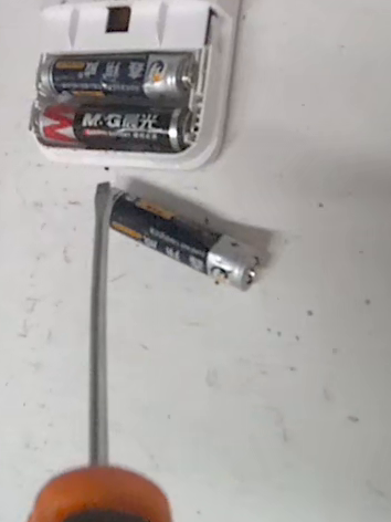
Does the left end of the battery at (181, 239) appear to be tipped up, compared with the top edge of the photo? Yes.
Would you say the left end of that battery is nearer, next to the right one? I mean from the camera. No.
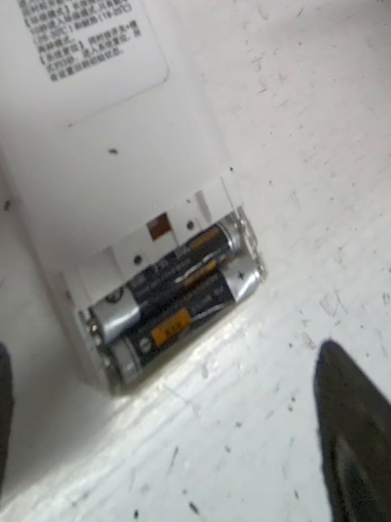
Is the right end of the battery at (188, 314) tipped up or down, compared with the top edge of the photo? Up.
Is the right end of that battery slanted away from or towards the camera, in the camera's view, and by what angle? Away from the camera by 20°.
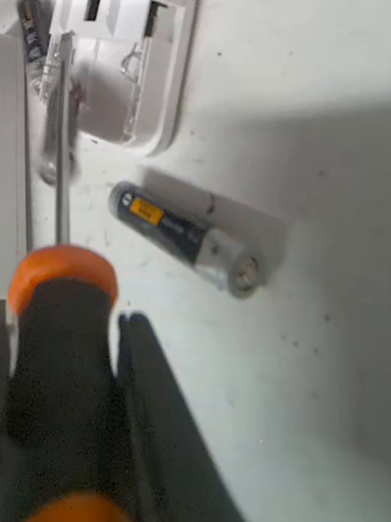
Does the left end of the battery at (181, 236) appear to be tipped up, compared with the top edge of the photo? Yes.
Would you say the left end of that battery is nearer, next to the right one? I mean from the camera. No.
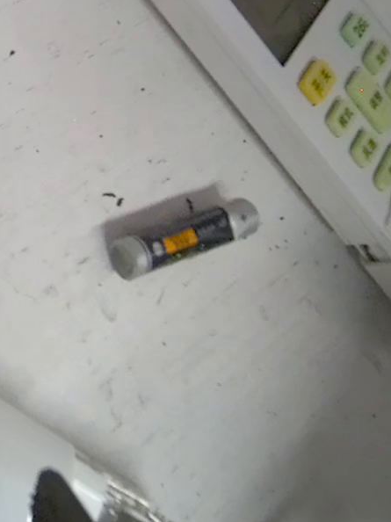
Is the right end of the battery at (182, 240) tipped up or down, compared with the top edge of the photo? Up.
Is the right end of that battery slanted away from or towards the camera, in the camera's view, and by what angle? Away from the camera by 44°.
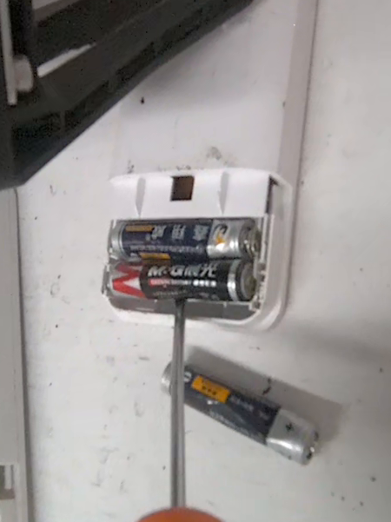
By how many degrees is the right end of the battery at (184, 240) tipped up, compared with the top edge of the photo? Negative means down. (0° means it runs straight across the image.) 0
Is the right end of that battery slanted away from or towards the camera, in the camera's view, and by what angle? Towards the camera by 30°.
